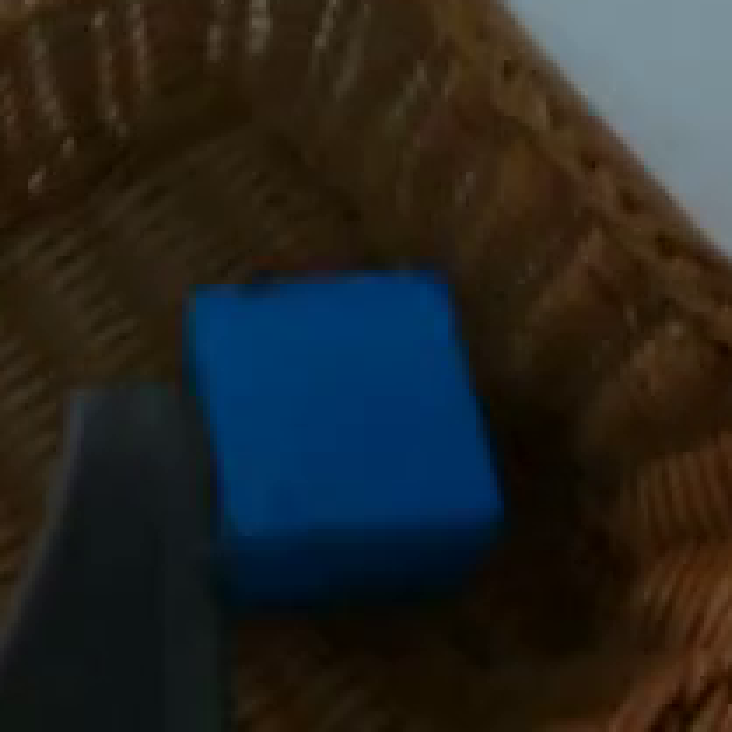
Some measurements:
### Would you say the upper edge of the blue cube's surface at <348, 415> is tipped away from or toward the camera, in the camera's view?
away from the camera

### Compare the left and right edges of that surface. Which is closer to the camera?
the left edge

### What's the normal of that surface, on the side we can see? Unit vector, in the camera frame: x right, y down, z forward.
(0.16, -0.36, -0.92)

